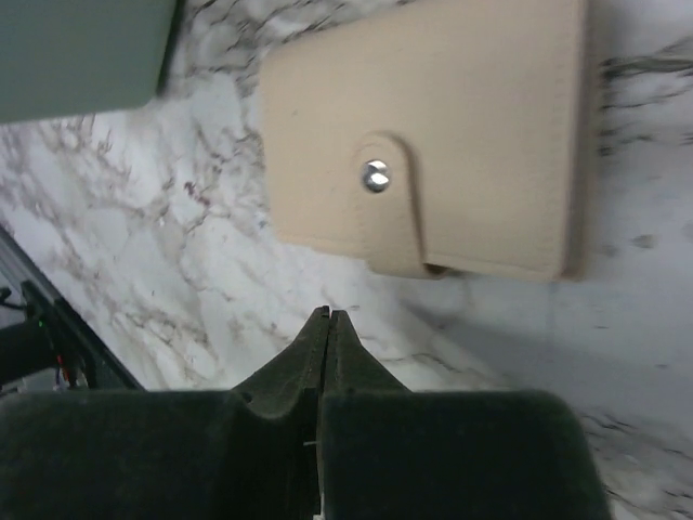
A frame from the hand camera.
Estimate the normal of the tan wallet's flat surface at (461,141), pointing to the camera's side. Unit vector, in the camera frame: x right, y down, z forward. (-0.64, 0.24, -0.73)
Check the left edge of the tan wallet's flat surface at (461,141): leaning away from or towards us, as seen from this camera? Away
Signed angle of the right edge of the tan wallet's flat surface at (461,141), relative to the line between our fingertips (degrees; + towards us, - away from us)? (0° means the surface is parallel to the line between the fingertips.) 39
